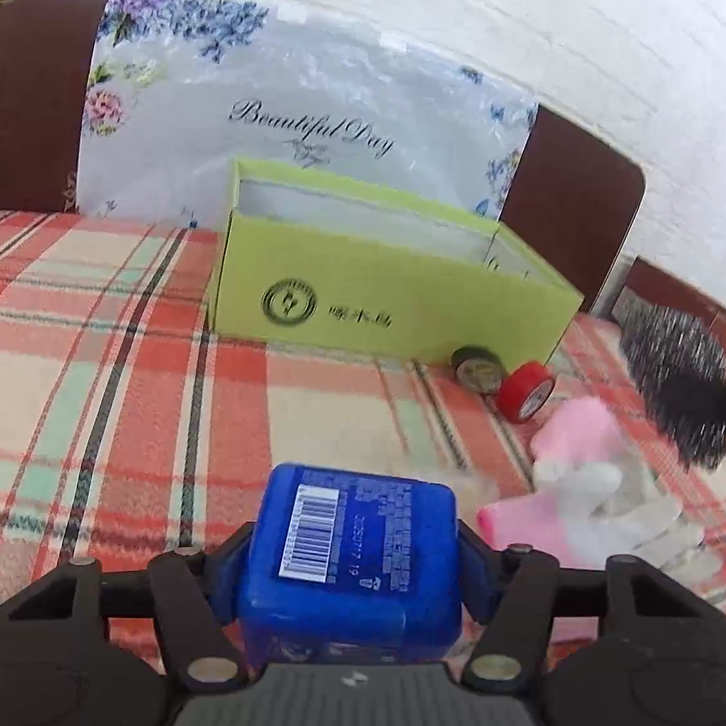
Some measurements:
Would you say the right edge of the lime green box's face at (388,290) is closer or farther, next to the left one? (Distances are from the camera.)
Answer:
farther
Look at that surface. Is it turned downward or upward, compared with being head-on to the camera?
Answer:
down
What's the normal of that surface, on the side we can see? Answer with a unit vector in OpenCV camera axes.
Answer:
[0.21, 0.60, -0.77]
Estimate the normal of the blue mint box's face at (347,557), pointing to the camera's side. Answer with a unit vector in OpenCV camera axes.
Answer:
[0.13, -0.81, -0.57]
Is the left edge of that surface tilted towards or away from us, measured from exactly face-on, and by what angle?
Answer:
7 deg towards
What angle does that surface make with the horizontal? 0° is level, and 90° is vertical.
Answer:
10 deg
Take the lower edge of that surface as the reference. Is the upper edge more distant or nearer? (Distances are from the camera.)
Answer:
more distant
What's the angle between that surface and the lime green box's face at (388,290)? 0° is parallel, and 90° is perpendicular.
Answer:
89 deg
